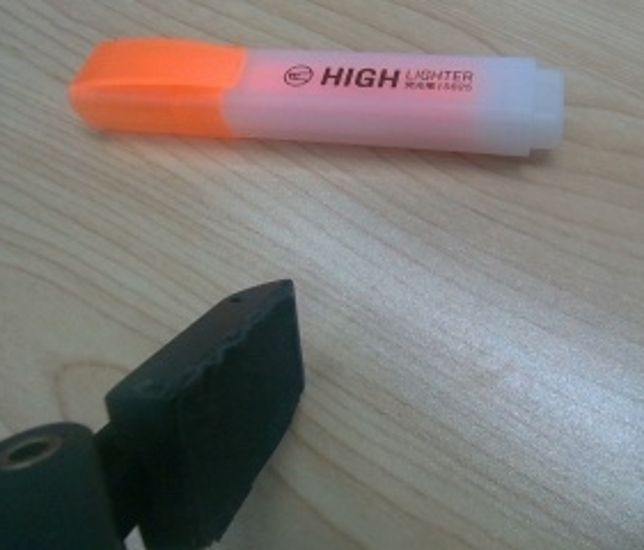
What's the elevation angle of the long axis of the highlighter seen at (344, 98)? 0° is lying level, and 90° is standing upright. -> 0°.
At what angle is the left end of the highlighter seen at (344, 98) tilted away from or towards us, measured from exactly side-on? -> Away from us by 23°.
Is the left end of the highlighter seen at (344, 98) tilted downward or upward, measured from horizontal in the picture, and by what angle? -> Upward by 5°.
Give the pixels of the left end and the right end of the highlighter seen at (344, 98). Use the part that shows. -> (65, 76) and (564, 116)
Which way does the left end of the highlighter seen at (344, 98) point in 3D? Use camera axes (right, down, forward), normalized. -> (-0.93, -0.10, 0.35)
